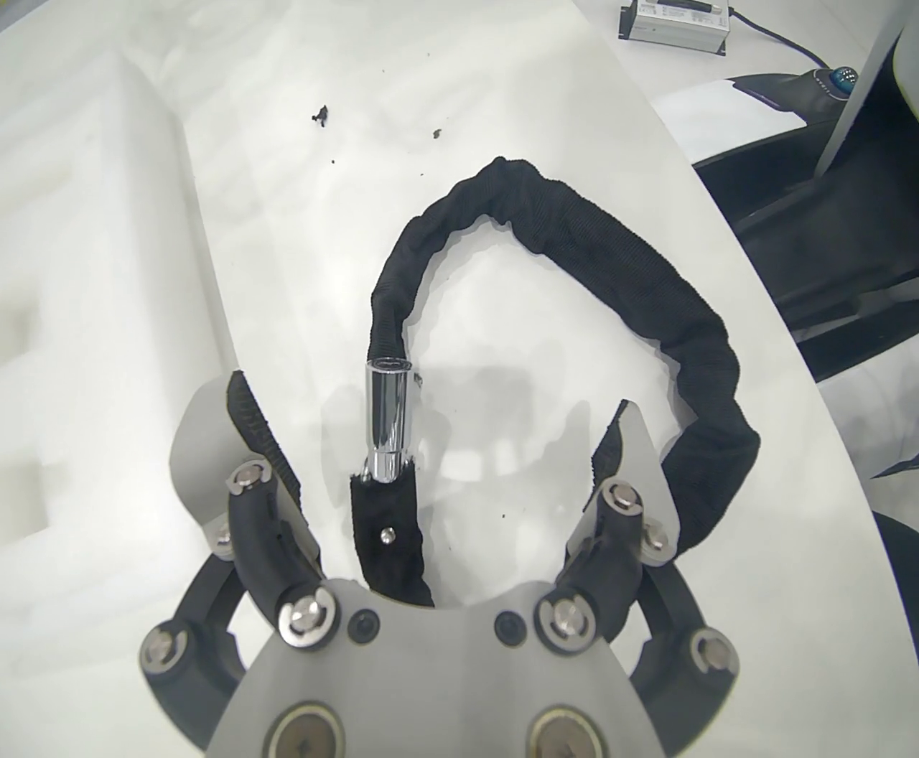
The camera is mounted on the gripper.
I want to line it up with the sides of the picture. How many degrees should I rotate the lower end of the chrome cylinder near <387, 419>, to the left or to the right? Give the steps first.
Ends: lower <386, 482>; upper <388, 357>
Result: turn it right by 1°
